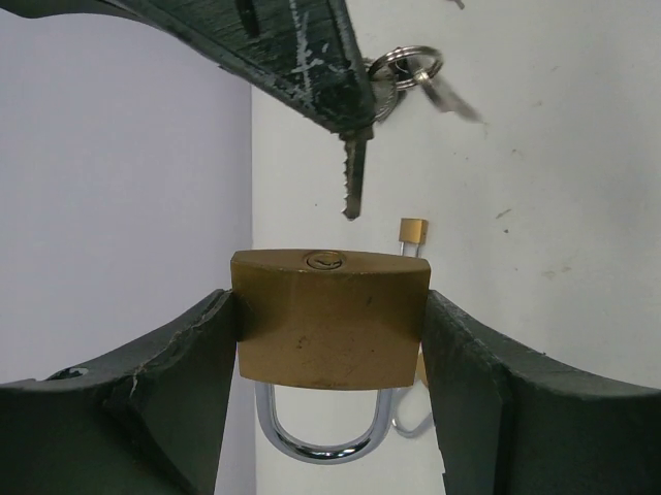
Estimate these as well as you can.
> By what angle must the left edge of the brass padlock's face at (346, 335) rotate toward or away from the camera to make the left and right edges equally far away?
turn it away from the camera by 7 degrees
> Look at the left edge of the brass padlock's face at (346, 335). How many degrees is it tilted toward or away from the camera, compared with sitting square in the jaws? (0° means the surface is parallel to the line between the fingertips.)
toward the camera by 5 degrees
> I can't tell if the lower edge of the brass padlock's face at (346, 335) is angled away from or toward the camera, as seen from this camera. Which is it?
away from the camera
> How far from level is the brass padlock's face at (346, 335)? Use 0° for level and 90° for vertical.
61 degrees
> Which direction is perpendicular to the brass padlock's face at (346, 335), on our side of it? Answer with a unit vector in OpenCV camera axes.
x=0.06, y=0.34, z=-0.94
